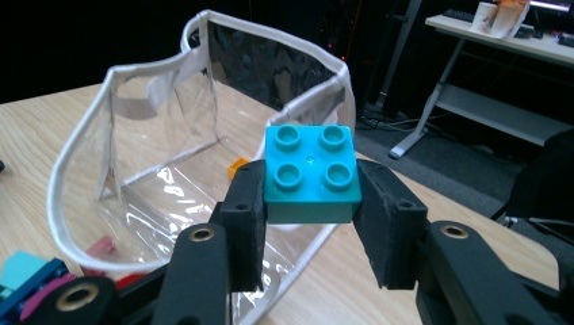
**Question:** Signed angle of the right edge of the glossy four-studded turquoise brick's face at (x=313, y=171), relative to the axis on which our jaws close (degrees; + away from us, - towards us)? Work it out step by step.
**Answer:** Normal (right, down, forward): x=-0.01, y=-0.58, z=-0.82
Line between the fingertips: x=1.00, y=0.01, z=0.01
Result: -1

